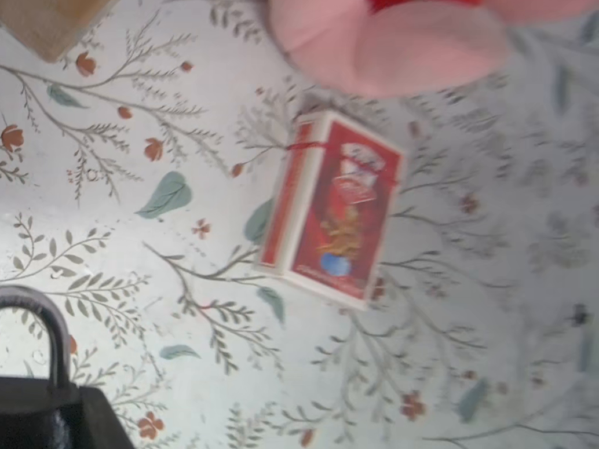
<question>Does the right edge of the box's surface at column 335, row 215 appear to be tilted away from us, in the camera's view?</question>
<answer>yep</answer>
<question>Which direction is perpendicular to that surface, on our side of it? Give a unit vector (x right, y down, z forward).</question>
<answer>x=0.73, y=0.05, z=-0.69</answer>
